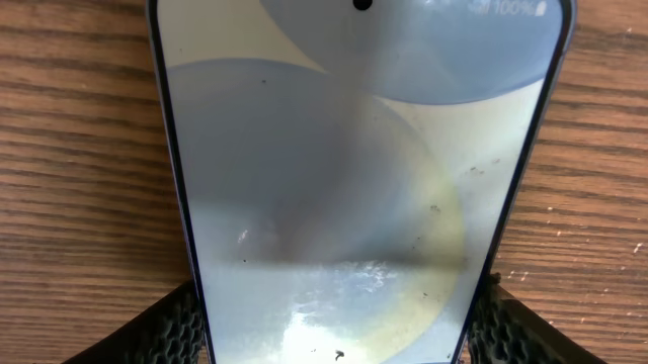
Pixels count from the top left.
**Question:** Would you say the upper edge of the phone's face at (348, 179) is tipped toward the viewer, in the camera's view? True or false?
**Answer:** True.

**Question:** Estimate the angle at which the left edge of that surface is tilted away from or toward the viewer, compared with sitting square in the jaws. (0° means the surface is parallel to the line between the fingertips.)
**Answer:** Toward by 1 deg.

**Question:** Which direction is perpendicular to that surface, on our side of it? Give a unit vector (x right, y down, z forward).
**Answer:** (0.00, 0.44, -0.90)

